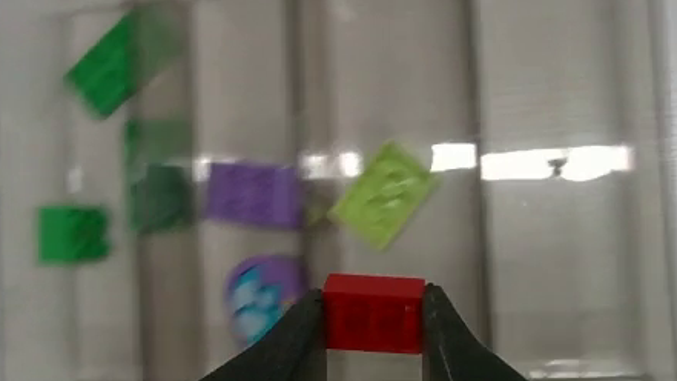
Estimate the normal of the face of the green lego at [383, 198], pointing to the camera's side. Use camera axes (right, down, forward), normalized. [-0.25, -0.03, -0.97]
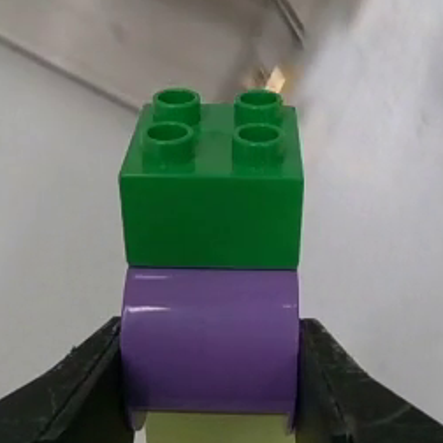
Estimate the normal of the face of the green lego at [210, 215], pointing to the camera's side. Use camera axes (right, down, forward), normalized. [-0.07, 0.59, -0.80]
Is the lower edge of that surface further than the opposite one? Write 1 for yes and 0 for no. 1
